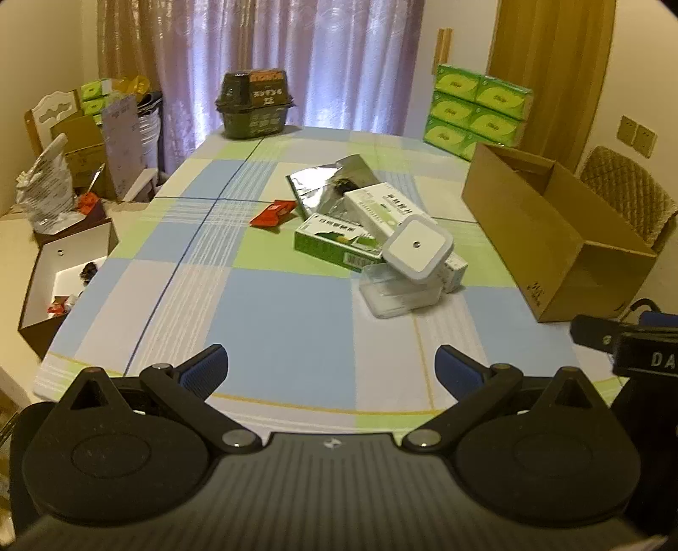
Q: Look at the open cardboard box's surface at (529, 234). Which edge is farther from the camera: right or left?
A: The left edge.
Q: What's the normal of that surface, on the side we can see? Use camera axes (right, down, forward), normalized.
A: [-1.00, -0.02, -0.07]
